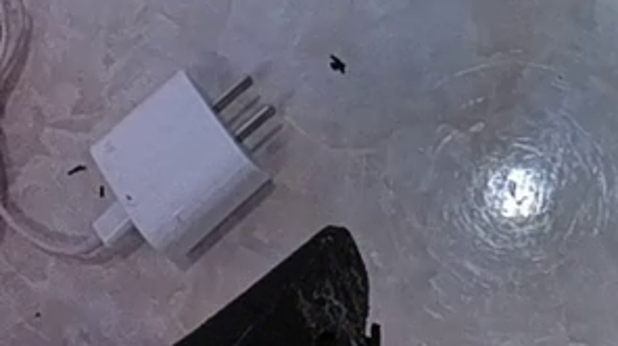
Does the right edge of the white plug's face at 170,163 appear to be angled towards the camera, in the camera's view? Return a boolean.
true

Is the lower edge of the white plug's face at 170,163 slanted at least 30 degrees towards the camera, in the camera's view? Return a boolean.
false

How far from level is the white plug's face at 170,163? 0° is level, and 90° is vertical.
3 degrees

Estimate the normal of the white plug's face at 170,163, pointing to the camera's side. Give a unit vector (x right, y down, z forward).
x=-0.20, y=-0.21, z=-0.96

